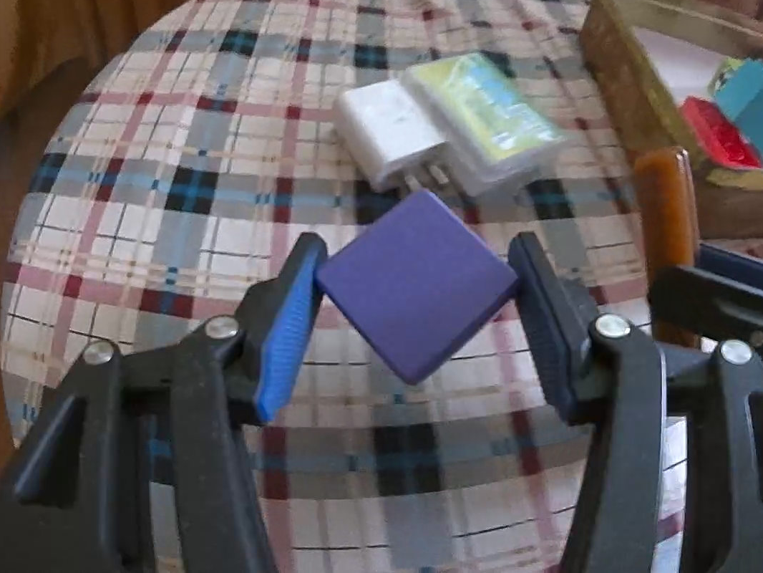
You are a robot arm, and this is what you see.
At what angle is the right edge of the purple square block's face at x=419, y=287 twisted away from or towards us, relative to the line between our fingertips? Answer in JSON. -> {"direction": "towards", "degrees": 1}
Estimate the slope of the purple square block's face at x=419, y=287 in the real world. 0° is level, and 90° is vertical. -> 14°
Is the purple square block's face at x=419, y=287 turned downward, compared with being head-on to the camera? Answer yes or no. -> no
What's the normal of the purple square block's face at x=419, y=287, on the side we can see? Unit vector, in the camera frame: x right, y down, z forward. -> (-0.07, -0.29, -0.96)
